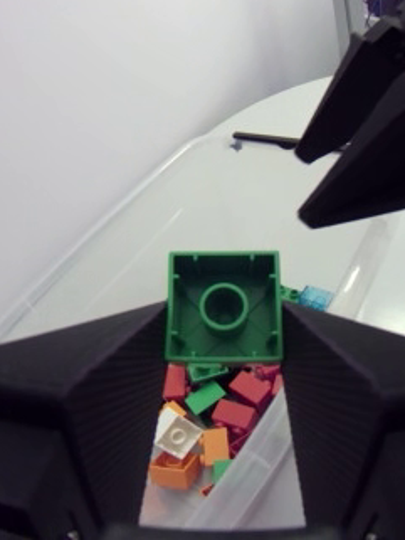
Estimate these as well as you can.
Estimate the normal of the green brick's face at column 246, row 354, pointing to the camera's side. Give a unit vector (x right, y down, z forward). (-0.06, -0.34, -0.94)
